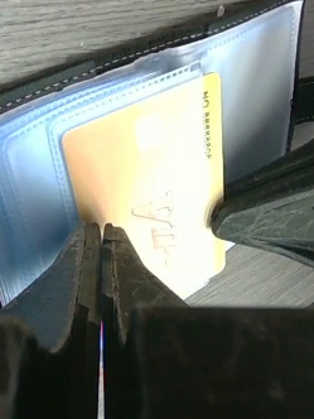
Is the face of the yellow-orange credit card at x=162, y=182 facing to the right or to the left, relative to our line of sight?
right

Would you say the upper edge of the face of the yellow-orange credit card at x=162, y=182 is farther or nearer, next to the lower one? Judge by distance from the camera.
nearer

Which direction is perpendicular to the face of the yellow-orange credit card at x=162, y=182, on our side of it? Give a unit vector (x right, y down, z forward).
x=0.64, y=0.39, z=-0.66

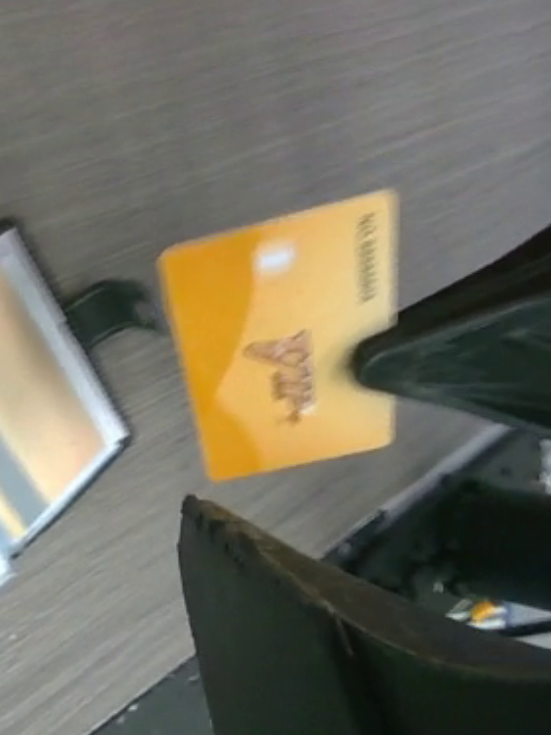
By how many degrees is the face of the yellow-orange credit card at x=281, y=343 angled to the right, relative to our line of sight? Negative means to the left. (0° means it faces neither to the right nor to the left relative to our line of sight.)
18

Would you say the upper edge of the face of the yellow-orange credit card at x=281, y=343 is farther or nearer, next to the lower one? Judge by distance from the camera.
nearer

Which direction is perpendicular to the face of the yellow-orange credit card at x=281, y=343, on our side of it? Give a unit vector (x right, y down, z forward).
x=0.26, y=0.53, z=-0.81

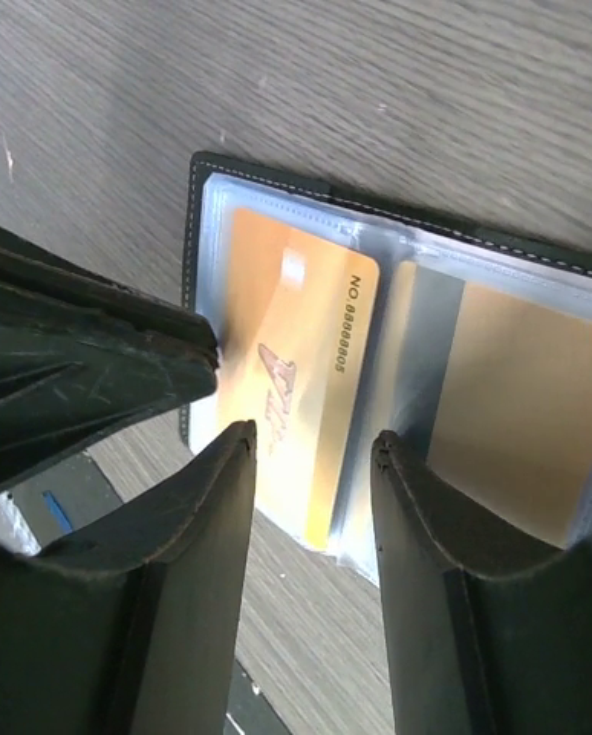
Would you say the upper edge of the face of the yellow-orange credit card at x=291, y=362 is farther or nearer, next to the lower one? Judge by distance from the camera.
nearer

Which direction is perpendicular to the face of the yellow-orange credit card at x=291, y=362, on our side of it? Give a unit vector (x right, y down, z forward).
x=-0.69, y=0.18, z=-0.70

